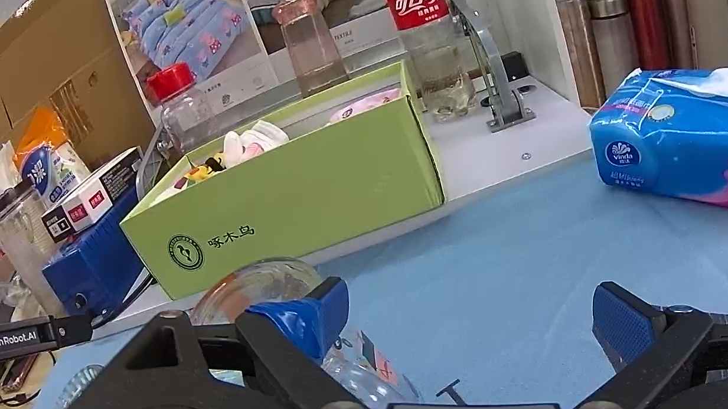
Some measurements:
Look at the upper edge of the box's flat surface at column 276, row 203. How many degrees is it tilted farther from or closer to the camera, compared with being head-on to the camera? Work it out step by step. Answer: Normal (right, down, forward): [-0.07, 0.49, -0.87]
Result: 30 degrees closer.
